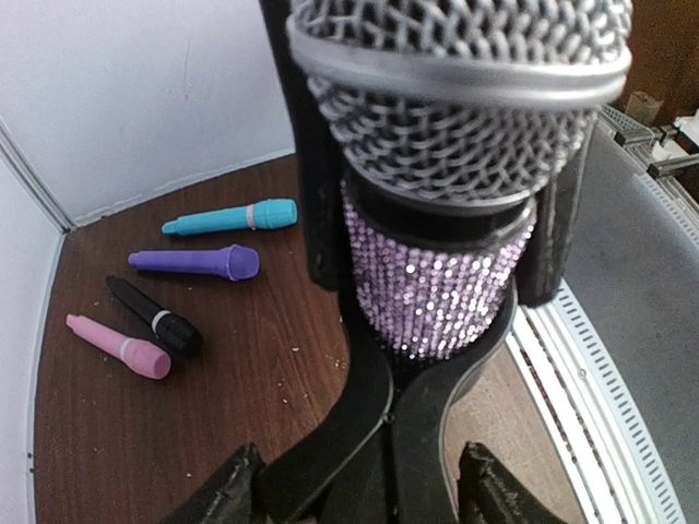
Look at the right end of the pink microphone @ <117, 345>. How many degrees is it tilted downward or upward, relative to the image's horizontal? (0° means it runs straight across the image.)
29° down
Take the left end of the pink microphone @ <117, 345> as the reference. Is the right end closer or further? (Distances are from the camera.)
Closer
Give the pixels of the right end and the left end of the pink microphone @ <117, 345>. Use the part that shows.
<168, 371> and <67, 315>
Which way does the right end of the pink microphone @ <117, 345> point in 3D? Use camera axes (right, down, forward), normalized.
[0.93, 0.17, -0.32]
